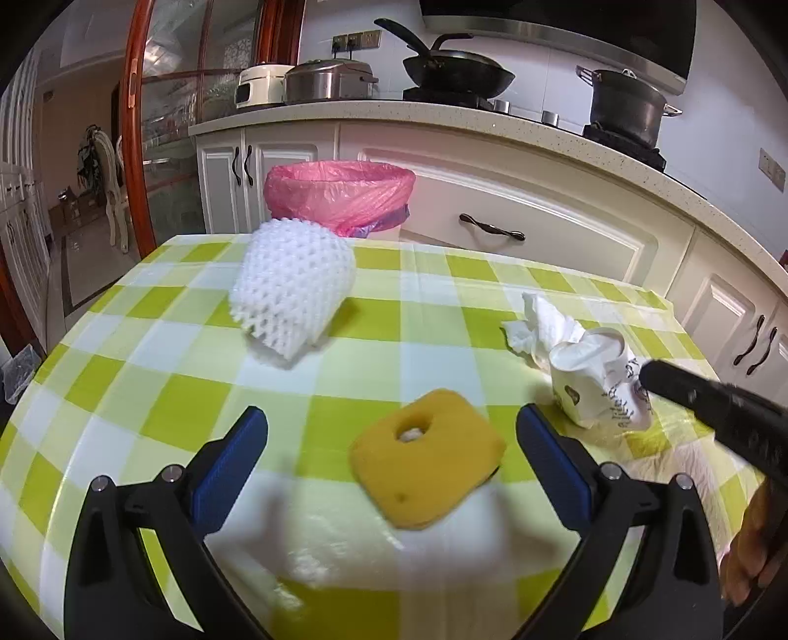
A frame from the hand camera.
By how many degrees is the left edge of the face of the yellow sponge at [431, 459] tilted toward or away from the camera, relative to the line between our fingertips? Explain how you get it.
Normal (right, down, forward): [0.07, -0.74, -0.67]
Line between the fingertips: [1.00, 0.01, 0.02]
Result: 3° toward
